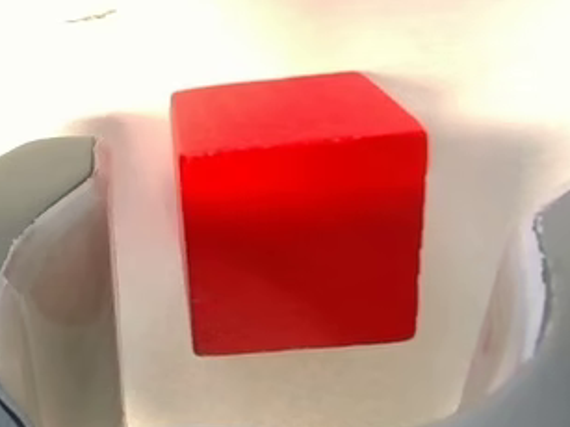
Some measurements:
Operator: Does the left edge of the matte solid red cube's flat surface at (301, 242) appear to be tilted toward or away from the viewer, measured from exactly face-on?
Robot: toward
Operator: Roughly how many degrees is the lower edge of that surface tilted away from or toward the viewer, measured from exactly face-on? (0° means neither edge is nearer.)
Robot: away by 25°
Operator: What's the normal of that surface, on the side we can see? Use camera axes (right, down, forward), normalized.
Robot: (0.19, 0.38, -0.91)
